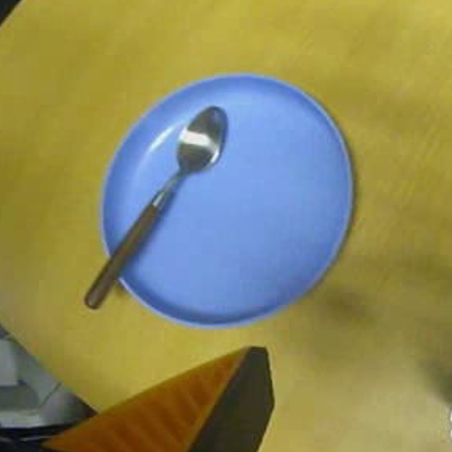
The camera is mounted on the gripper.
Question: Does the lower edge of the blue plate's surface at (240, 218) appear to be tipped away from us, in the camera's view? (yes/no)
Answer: no

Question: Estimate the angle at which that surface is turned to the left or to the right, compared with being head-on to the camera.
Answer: left by 23 deg

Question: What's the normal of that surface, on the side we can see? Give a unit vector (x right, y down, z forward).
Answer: [-0.40, -0.21, -0.89]

